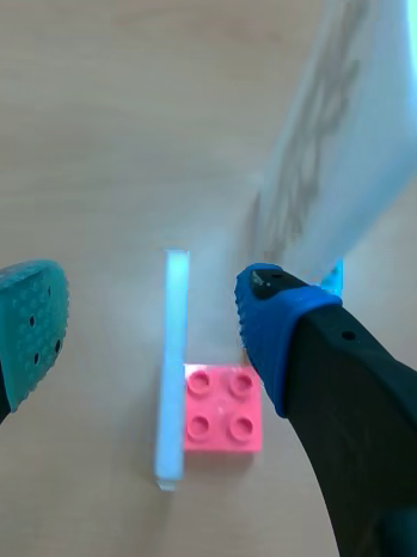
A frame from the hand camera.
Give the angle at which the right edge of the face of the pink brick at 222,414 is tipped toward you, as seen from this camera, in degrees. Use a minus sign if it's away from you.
-7

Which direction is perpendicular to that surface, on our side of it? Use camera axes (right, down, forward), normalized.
(0.10, -0.39, -0.92)

